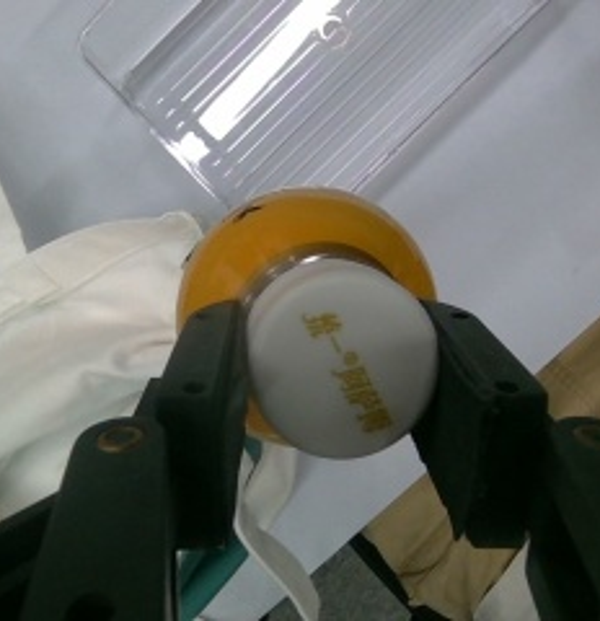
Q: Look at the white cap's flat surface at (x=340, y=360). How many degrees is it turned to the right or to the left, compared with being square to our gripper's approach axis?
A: 0°
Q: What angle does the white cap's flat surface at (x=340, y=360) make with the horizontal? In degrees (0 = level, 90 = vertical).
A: 2°
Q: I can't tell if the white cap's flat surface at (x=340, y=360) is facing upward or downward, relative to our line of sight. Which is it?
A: Downward
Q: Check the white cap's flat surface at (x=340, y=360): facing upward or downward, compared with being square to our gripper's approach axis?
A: Upward
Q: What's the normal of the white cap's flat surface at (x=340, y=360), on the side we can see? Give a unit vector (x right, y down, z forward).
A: [0.04, 0.13, -0.99]
